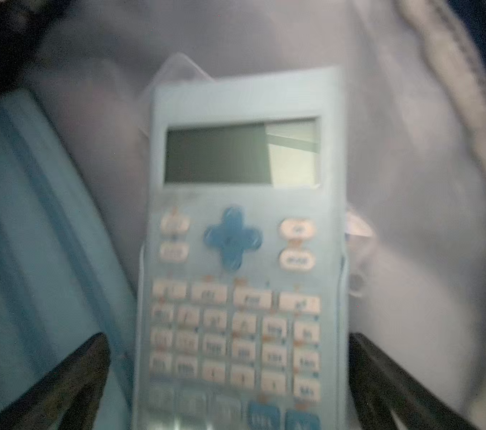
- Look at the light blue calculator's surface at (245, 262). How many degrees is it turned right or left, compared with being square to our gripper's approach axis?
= 18 degrees left
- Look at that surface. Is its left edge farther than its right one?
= Yes
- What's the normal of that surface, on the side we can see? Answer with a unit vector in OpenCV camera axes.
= [-0.20, -0.05, -0.98]
